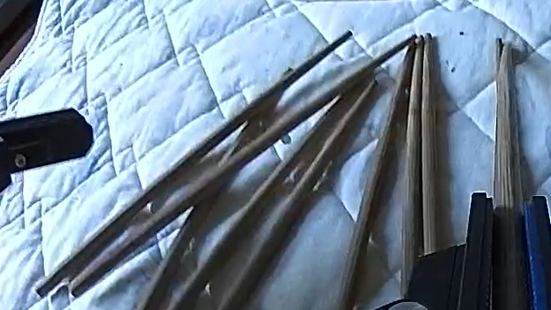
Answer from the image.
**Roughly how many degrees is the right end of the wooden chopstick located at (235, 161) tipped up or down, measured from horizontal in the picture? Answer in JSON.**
{"direction": "up", "degrees": 36}

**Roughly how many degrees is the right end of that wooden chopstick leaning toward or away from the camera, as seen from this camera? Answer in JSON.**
{"direction": "away", "degrees": 5}

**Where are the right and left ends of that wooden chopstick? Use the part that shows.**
(409, 39) and (71, 289)

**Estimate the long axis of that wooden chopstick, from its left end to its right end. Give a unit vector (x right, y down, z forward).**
(0.80, -0.58, 0.14)

